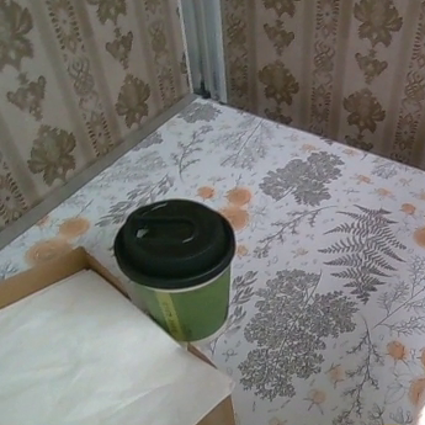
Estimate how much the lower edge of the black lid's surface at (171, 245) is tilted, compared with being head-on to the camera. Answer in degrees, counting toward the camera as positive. 43
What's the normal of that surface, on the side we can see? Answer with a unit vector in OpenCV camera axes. x=-0.02, y=-0.72, z=-0.69
